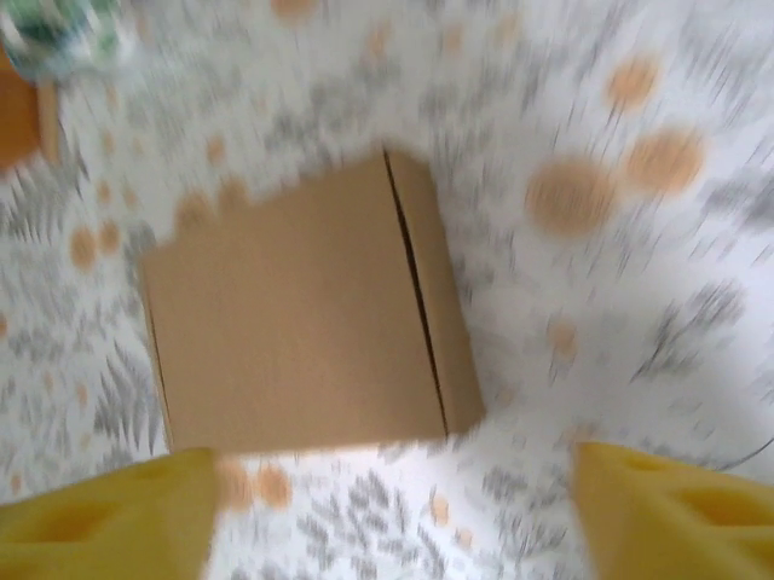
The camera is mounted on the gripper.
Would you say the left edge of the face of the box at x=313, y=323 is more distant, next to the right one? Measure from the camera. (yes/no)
Yes
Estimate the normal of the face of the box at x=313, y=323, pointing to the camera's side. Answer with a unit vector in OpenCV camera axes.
(-0.48, 0.02, -0.87)
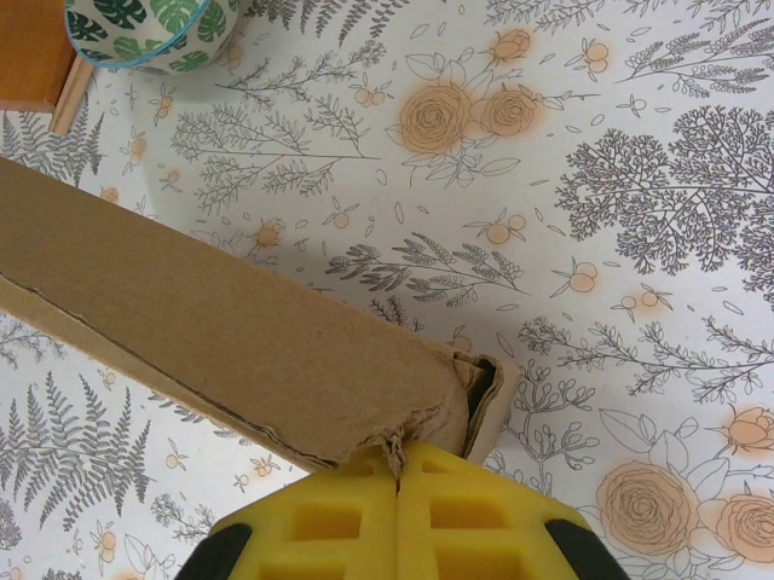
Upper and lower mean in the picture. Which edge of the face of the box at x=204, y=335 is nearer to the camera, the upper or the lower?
The lower edge
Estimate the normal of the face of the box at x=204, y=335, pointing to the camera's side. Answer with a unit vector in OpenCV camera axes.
(0.06, -0.80, -0.60)
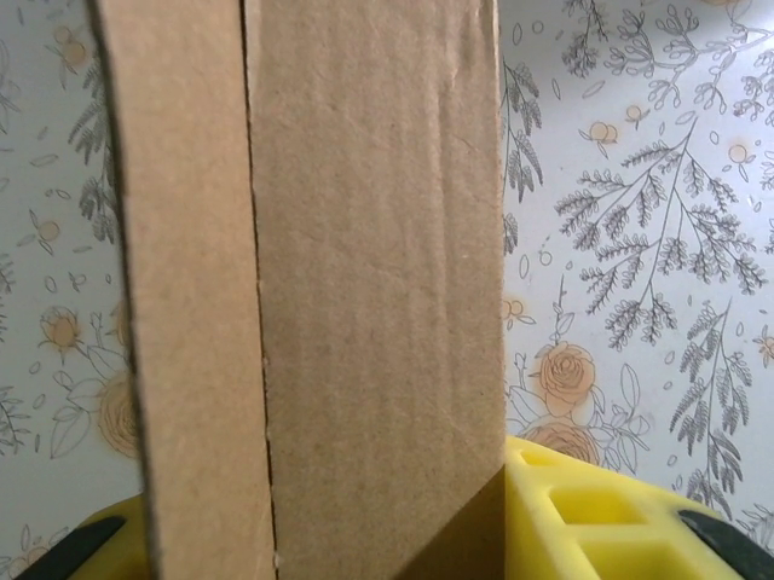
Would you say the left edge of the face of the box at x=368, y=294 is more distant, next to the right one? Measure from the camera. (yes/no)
No
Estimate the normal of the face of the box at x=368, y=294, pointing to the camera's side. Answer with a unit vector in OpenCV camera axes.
(0.26, 0.08, -0.96)
